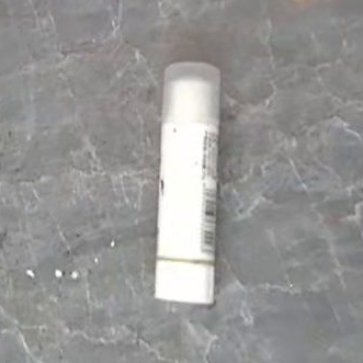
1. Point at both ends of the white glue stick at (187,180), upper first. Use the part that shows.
(192,61) and (183,303)
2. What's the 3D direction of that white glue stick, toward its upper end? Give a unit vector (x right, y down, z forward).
(0.05, -1.00, 0.05)
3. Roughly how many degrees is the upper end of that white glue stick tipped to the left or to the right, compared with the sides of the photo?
2 degrees right
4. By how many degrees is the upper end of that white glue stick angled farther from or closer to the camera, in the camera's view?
3 degrees farther
